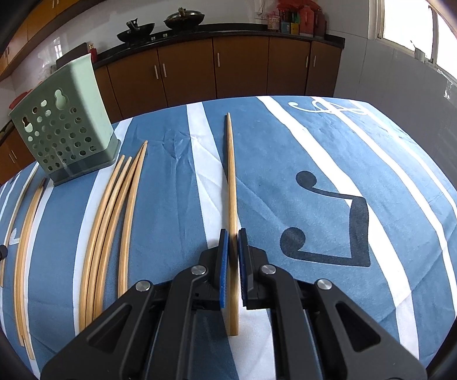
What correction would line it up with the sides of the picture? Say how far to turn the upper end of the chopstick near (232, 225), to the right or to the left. Turn it 1 degree right.
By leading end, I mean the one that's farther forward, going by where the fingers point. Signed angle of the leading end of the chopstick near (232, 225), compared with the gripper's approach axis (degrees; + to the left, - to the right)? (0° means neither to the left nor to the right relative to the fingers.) 2
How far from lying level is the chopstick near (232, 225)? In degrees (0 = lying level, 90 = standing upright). 1 degree.
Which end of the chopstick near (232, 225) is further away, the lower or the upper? Upper.
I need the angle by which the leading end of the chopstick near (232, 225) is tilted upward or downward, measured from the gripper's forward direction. 36 degrees up.
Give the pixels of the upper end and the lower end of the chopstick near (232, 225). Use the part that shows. (230, 112) and (234, 335)
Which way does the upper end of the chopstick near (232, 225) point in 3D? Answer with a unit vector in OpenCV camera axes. [0.00, -0.78, 0.63]
